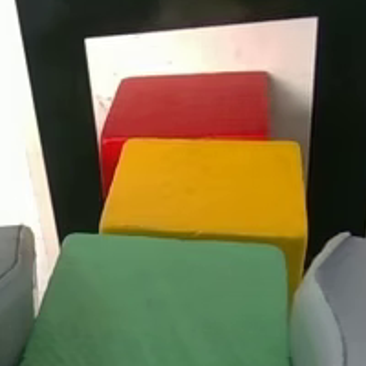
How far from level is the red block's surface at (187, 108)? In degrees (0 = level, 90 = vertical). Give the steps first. Normal (right, down, forward): [-0.03, -0.87, -0.50]
Up: [-0.06, 0.49, -0.87]
Result: 90°
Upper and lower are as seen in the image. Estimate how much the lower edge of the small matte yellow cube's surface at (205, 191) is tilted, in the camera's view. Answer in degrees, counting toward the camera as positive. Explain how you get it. Normal (right, down, forward): [0.01, -0.84, -0.54]
Result: 57
